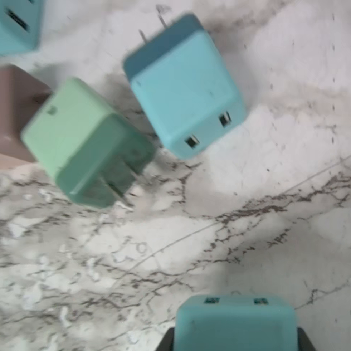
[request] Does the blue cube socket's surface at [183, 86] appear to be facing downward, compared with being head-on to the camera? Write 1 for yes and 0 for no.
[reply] 0
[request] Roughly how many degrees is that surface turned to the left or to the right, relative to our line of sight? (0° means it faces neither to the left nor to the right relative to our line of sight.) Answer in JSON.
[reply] {"direction": "left", "degrees": 22}
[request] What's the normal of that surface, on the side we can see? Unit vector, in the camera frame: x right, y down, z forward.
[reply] [-0.38, -0.15, -0.91]
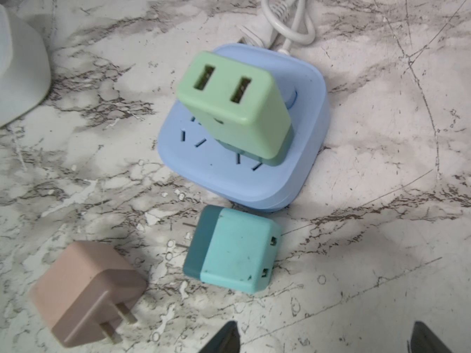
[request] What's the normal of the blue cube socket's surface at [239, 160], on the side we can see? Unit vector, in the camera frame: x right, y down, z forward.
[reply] [-0.42, -0.34, -0.84]
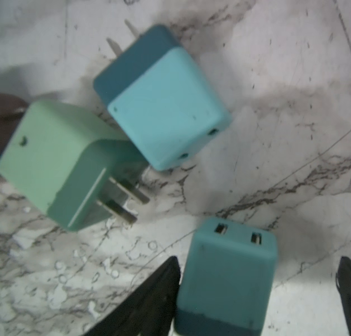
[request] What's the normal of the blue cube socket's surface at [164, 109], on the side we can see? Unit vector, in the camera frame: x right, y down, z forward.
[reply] [-0.41, 0.18, -0.89]
